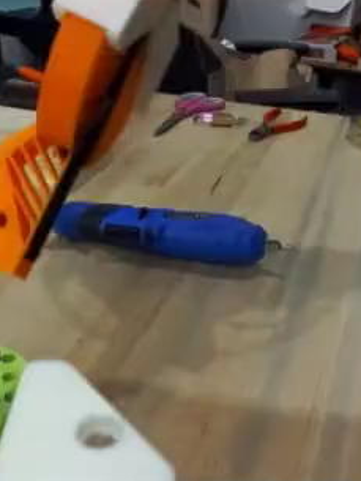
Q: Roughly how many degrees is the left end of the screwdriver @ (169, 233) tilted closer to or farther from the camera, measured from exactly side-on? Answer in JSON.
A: {"direction": "farther", "degrees": 17}
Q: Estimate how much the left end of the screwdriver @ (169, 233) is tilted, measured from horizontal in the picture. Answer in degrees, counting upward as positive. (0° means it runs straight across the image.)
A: 8
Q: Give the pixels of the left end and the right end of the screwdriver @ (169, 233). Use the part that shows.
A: (55, 217) and (282, 249)
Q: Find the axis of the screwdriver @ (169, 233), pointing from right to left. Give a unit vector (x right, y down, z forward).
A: [-0.96, -0.14, 0.26]
